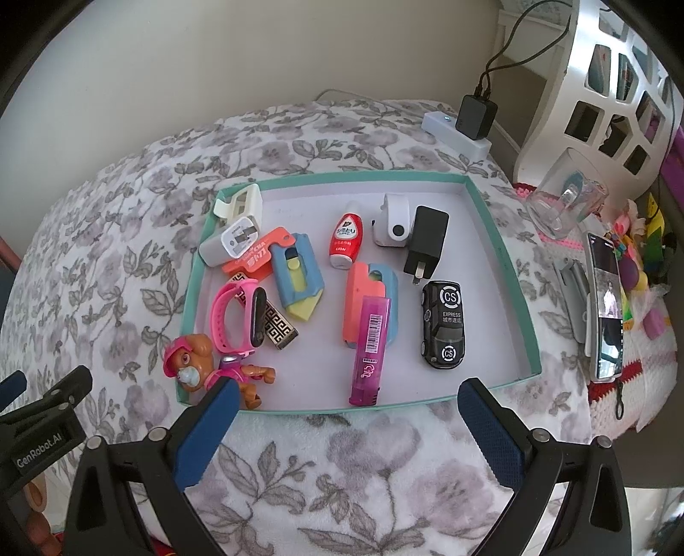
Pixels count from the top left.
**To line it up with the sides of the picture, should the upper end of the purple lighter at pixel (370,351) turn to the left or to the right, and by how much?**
turn it left by 8 deg

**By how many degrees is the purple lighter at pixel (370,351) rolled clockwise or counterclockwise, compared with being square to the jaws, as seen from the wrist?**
CW by 7 deg

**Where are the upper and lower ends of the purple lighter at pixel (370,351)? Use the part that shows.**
(378,296) and (362,406)

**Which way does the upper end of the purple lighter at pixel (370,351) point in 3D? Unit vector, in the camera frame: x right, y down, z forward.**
x=0.12, y=-0.99, z=0.02

